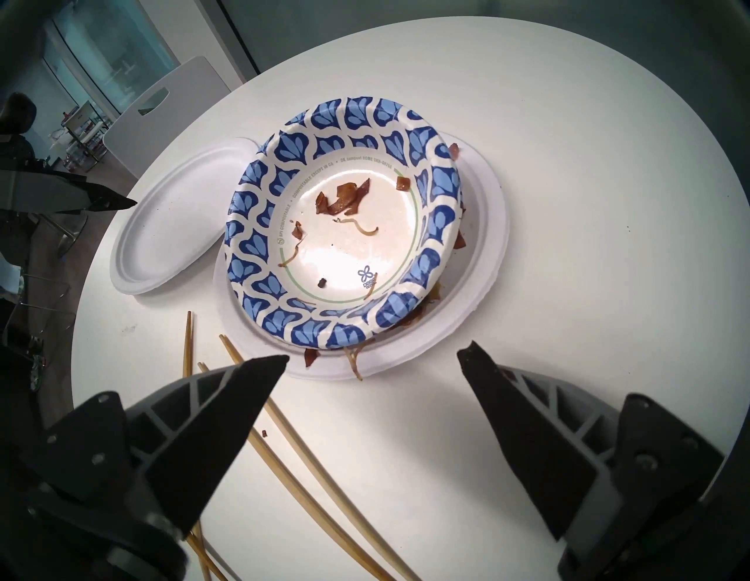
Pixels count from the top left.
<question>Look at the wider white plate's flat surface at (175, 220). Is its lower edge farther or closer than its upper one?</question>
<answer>closer</answer>
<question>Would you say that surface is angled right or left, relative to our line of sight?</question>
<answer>left</answer>
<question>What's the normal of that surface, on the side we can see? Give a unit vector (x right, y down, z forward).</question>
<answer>x=-0.26, y=-0.45, z=-0.85</answer>
